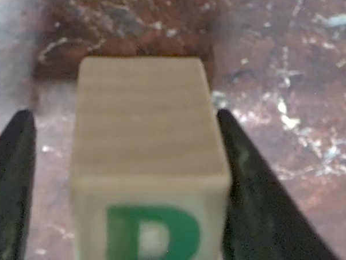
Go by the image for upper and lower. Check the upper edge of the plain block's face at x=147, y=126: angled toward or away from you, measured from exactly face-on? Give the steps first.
Normal (right, down, forward): [0.11, -0.57, -0.81]
Result: away

